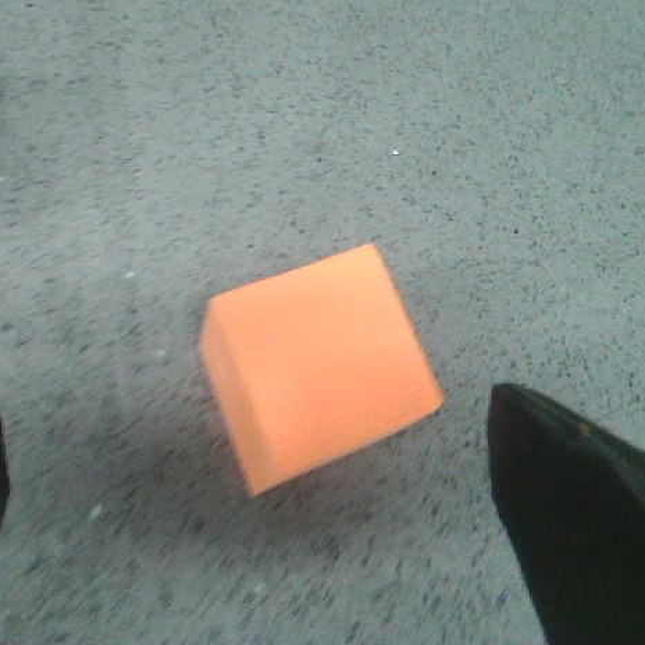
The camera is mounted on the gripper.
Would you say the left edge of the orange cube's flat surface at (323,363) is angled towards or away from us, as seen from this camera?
towards
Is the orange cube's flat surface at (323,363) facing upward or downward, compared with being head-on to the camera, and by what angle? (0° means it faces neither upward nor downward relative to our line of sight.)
16° up
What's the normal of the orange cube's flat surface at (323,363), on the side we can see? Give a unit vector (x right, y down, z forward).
(0.23, -0.32, -0.92)
